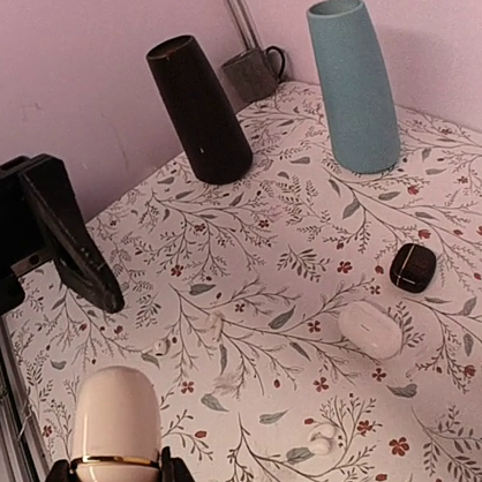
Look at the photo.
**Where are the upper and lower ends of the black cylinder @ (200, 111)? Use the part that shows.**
(166, 41) and (231, 182)

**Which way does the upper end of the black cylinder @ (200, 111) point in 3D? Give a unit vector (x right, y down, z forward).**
[-0.27, -0.70, -0.66]

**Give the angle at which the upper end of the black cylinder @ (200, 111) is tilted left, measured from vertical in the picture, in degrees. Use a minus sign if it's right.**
25

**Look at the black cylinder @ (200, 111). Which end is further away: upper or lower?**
Lower.

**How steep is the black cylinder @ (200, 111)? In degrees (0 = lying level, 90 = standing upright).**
88 degrees.

